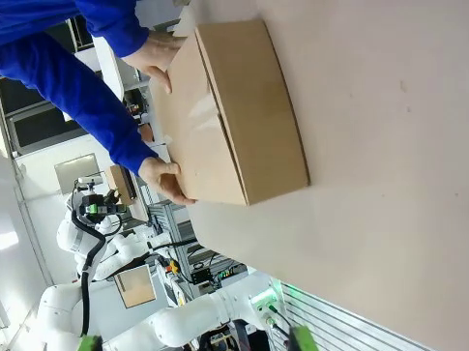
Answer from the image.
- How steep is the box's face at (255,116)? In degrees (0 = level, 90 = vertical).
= 89 degrees
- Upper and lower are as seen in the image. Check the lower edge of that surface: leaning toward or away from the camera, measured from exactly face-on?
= toward the camera
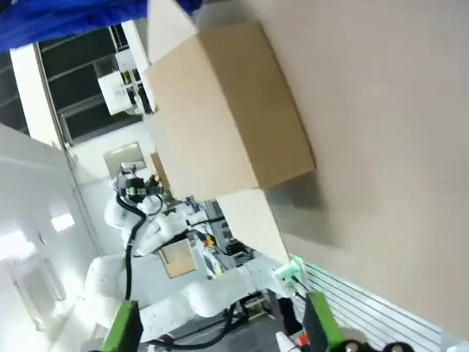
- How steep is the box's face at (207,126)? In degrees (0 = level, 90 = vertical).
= 18 degrees
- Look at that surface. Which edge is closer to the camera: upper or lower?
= the upper edge
